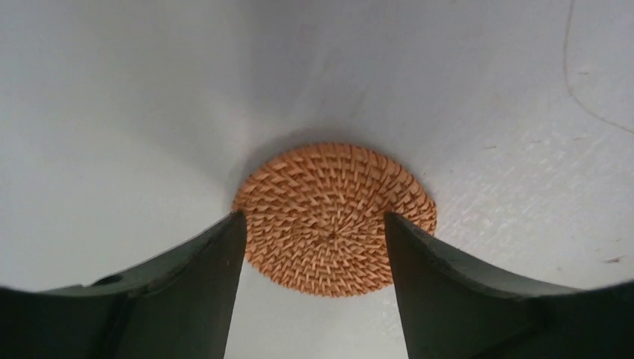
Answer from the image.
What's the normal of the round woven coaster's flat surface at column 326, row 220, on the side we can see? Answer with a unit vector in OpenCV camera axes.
x=-0.04, y=0.49, z=-0.87
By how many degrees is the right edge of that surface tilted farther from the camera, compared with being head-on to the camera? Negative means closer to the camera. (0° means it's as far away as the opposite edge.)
-1
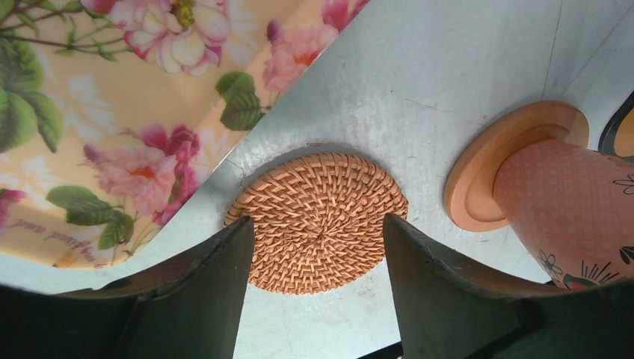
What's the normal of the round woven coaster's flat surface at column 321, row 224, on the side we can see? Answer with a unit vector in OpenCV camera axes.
x=0.26, y=0.57, z=-0.78
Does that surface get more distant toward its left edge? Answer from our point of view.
nope
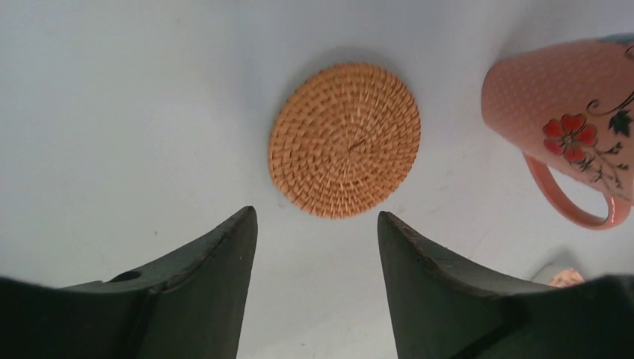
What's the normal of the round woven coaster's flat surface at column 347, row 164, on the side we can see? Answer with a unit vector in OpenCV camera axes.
x=0.34, y=0.40, z=-0.85
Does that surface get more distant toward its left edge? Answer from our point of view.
nope
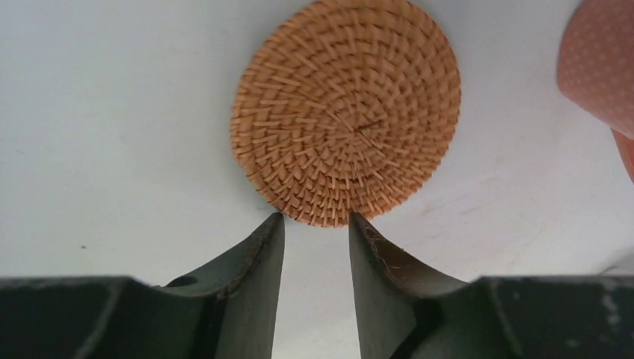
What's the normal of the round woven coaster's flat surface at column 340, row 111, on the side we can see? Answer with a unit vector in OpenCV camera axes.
x=0.26, y=0.48, z=-0.84
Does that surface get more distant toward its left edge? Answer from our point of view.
nope
